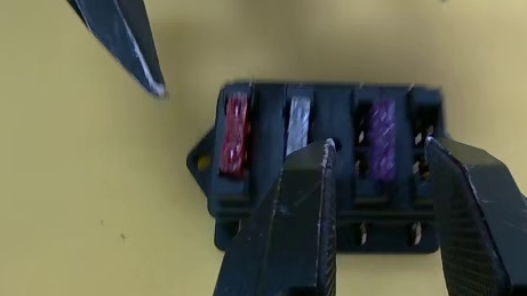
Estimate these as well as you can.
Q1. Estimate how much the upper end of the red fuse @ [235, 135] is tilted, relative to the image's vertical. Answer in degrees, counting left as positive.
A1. -5

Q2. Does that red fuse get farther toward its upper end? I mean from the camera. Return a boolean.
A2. True

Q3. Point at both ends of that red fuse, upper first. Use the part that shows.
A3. [239, 94] and [231, 177]

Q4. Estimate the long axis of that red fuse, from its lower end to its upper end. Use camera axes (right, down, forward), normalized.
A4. [0.07, -0.99, 0.13]

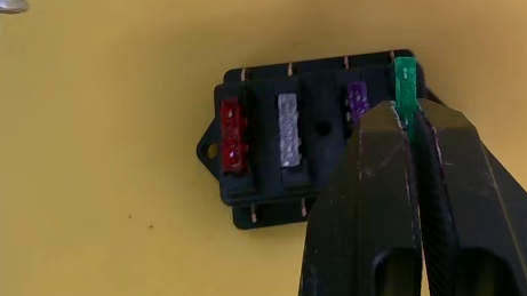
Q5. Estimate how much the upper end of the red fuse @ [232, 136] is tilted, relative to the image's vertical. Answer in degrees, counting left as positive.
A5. 4

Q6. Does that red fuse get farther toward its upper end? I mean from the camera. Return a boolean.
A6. True

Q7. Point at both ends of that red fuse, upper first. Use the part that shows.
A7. [230, 98] and [235, 174]

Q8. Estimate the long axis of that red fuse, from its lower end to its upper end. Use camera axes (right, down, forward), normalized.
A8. [-0.09, -0.98, 0.18]

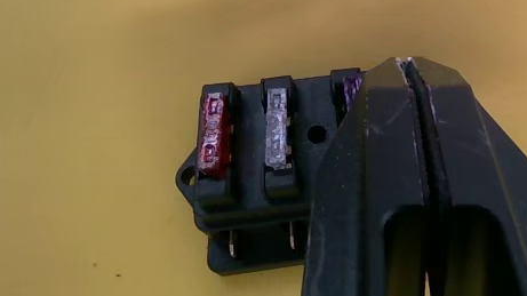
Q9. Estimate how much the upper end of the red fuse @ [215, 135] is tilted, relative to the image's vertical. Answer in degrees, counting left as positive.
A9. -2

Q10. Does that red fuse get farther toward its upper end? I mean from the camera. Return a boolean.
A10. True

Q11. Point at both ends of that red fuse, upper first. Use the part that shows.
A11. [217, 93] and [213, 179]

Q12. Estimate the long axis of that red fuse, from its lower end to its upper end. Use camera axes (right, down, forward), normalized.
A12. [-0.05, -0.89, 0.45]

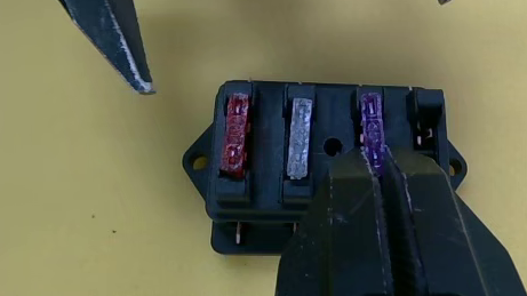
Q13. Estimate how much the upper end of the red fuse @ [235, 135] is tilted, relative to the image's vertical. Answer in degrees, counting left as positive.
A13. -6

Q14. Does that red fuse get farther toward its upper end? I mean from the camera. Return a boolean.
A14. True

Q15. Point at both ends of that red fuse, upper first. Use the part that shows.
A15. [240, 93] and [231, 178]

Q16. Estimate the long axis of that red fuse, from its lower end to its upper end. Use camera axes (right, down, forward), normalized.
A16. [0.08, -0.95, 0.29]

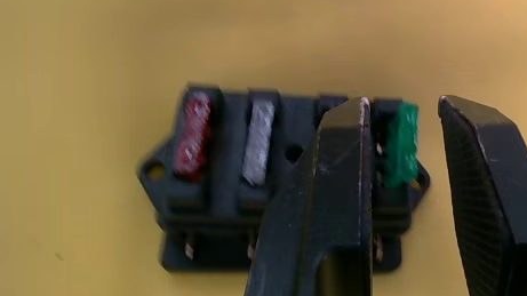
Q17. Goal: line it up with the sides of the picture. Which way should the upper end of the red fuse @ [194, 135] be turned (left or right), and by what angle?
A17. Turn it 10 degrees left

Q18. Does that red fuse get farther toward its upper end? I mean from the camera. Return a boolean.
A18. True

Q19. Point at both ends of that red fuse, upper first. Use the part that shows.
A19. [202, 92] and [187, 180]

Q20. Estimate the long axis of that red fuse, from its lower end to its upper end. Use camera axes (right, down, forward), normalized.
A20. [0.06, -0.91, 0.42]

